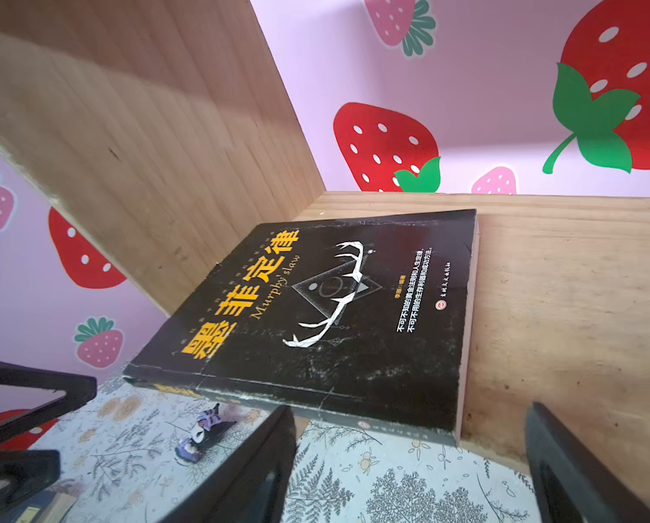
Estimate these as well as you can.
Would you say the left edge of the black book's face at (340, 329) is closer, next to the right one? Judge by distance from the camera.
No.

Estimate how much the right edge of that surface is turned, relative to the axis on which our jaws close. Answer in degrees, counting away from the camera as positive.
-12

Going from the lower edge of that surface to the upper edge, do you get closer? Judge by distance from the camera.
No.

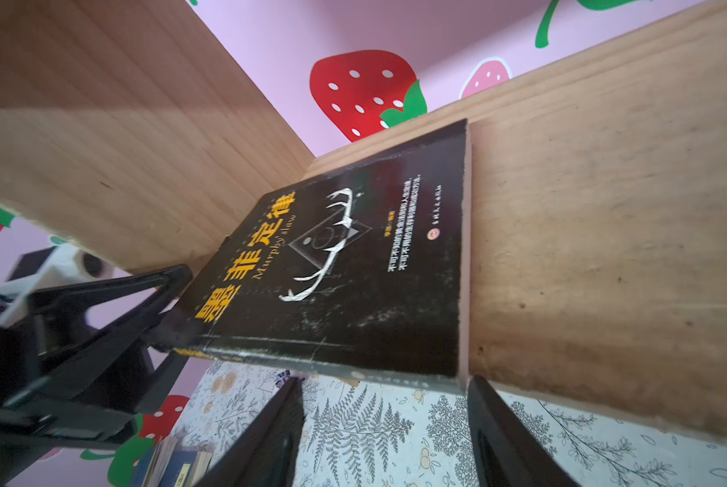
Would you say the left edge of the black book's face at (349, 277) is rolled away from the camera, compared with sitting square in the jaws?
Yes.

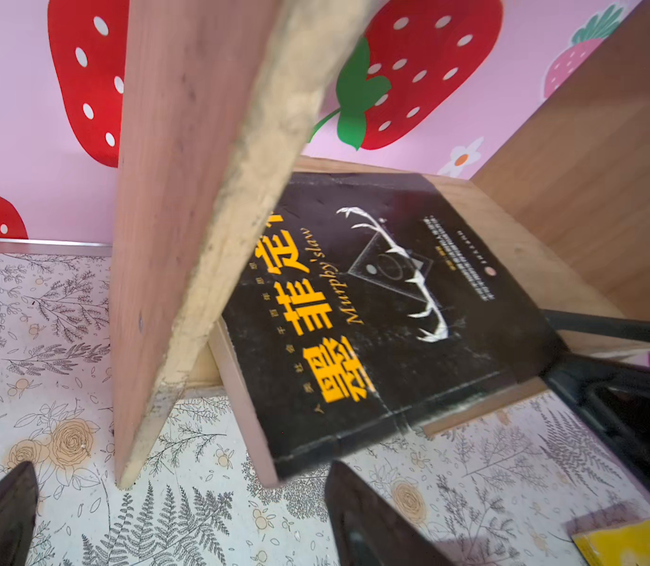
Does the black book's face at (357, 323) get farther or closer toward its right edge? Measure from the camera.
Farther.

